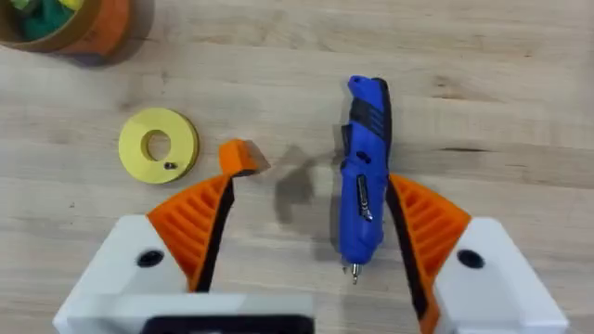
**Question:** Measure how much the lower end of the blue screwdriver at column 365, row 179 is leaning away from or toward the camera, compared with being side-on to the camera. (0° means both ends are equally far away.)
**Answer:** 0 degrees.

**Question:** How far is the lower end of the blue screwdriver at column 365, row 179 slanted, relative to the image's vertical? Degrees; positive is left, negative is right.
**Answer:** 4

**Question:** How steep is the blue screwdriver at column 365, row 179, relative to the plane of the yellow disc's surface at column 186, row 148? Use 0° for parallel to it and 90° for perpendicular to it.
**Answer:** 2 degrees.

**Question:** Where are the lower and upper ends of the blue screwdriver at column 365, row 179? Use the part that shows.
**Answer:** column 357, row 283 and column 373, row 76

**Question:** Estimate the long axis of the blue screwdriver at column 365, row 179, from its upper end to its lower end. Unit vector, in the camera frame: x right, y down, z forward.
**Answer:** (-0.09, 1.00, -0.03)

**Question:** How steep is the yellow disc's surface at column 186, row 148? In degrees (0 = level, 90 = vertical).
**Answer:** 1 degree.

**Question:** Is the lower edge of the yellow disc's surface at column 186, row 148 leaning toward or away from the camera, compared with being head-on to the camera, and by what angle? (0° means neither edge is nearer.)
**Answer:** 3 degrees toward.

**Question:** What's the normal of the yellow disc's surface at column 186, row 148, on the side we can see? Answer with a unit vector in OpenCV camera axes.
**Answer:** (-0.06, 0.01, -1.00)

